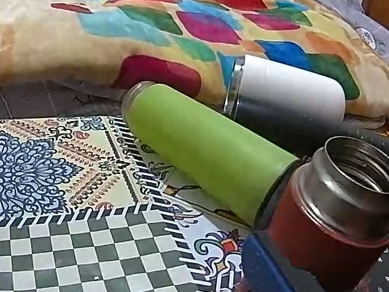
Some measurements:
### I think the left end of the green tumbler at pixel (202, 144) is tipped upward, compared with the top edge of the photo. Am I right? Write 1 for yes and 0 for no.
1

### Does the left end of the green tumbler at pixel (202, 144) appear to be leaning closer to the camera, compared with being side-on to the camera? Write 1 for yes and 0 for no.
0

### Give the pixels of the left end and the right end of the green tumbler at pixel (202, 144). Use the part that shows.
(128, 91) and (274, 198)

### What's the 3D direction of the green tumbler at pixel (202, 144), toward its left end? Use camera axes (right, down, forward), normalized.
(-0.69, -0.51, 0.52)

